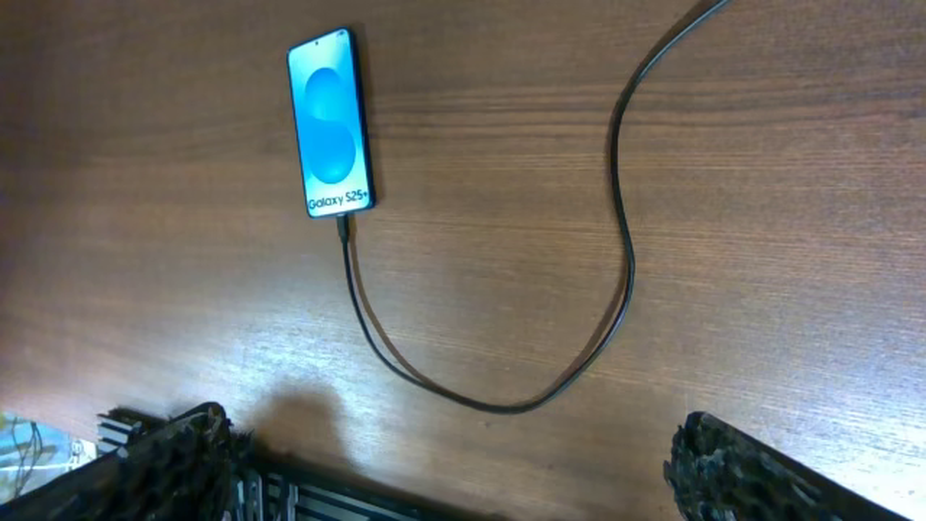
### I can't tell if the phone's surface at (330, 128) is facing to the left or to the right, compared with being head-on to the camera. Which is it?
left

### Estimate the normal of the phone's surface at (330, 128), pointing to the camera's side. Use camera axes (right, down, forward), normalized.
x=-0.43, y=0.08, z=-0.90

